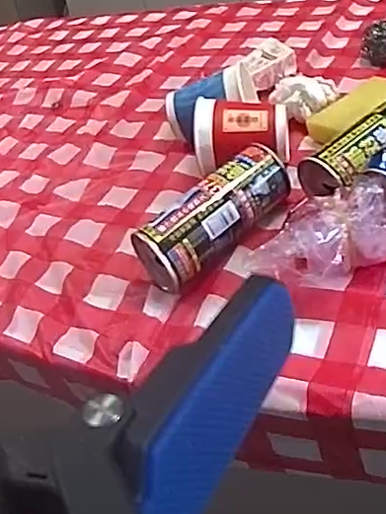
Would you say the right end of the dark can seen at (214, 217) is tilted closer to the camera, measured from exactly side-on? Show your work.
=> Ends: right (282, 160); left (147, 275)
Axis, left to right (right, down, forward): [0.72, -0.61, 0.32]
Result: no
